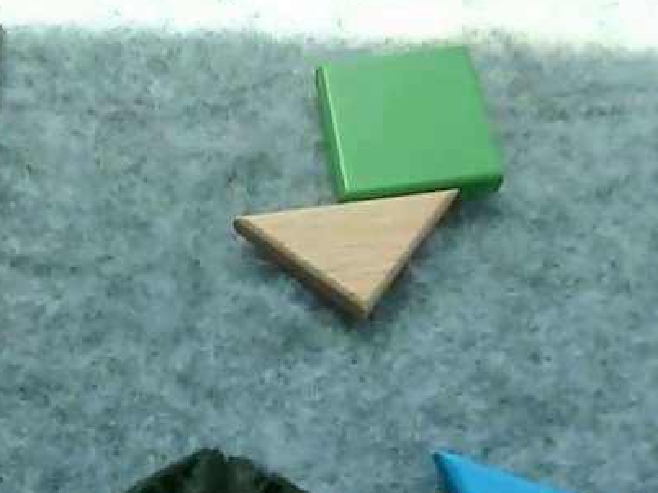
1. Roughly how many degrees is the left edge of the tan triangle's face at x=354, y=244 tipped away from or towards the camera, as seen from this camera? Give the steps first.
Normal (right, down, forward): x=0.06, y=-0.40, z=-0.91
Result: 6 degrees towards the camera
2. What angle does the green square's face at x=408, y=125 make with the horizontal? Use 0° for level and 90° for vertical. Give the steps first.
Normal (right, down, forward): x=0.04, y=-0.40, z=-0.92
Up: x=0.05, y=-0.40, z=-0.92
Result: 1 degree
